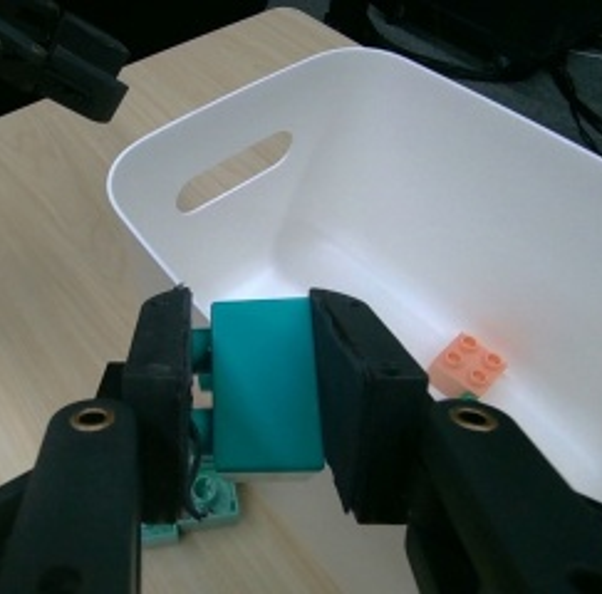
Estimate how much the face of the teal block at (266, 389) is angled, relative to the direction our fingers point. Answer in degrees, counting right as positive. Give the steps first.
Normal (right, down, forward): x=0.15, y=-0.39, z=-0.91
Fingers: x=-0.18, y=-0.31, z=0.93
Result: -2
